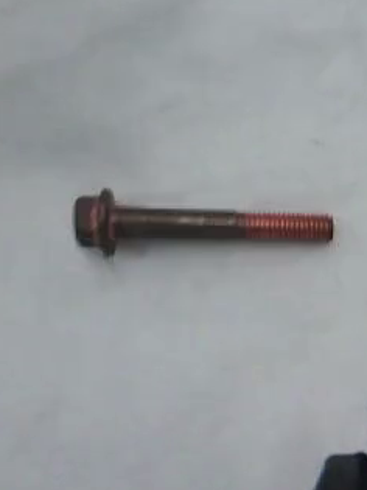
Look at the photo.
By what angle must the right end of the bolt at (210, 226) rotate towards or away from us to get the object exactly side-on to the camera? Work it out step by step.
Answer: Ends: right (333, 229); left (75, 223)
Axis, left to right (right, down, forward): x=1.00, y=0.01, z=0.00
Result: Turn it 2° towards us.
